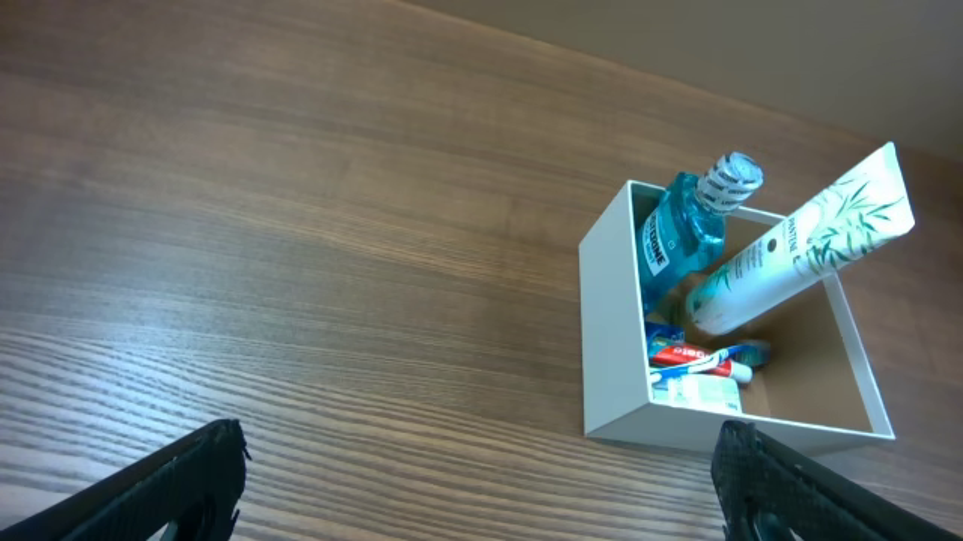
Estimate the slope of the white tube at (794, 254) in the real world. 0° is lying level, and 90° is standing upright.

86 deg

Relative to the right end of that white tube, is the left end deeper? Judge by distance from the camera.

Yes

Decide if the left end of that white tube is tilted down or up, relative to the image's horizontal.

Down

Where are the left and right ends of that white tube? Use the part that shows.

(692, 322) and (921, 168)

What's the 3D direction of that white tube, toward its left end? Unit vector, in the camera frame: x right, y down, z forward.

[-0.28, 0.51, 0.81]

